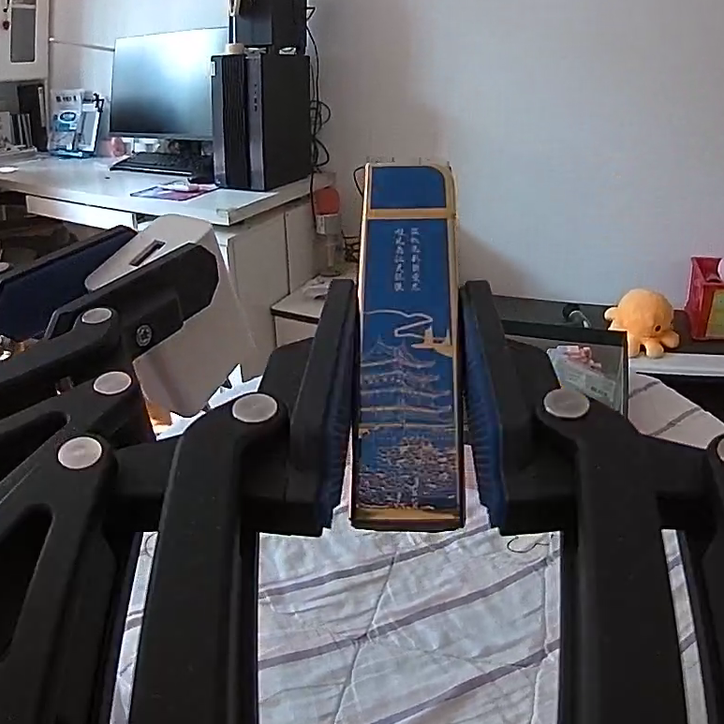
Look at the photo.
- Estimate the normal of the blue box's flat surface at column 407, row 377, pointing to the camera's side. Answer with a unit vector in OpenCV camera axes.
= x=-0.08, y=-0.34, z=-0.94
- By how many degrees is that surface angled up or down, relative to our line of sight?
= 18° up
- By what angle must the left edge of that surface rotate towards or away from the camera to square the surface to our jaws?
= turn it 1° towards the camera
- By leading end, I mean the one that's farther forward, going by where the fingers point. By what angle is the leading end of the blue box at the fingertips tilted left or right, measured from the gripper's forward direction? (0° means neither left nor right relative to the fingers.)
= 0°
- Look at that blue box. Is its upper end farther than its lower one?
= yes
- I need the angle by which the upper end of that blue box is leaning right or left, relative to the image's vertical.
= 0°
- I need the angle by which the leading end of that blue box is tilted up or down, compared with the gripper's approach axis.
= 35° up
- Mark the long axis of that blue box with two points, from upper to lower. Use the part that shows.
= column 407, row 164 and column 409, row 529
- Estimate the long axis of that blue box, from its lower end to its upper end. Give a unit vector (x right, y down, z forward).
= x=0.03, y=-0.94, z=0.34
